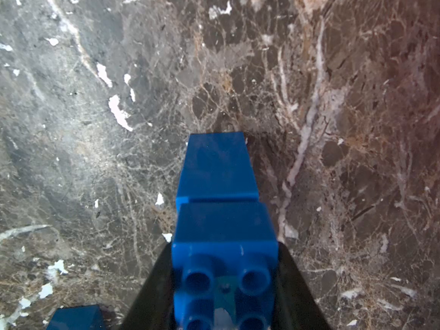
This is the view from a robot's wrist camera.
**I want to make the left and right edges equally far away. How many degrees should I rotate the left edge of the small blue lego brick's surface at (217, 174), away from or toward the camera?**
turn it toward the camera by 4 degrees

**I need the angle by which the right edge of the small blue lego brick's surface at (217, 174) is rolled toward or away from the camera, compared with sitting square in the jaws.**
toward the camera by 2 degrees

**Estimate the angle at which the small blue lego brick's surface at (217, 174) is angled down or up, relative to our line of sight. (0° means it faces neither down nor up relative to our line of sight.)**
up by 59 degrees

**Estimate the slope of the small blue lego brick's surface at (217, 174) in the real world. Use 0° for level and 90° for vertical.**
89 degrees

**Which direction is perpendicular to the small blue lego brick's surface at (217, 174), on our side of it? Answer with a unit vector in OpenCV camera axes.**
x=-0.03, y=-0.87, z=-0.48

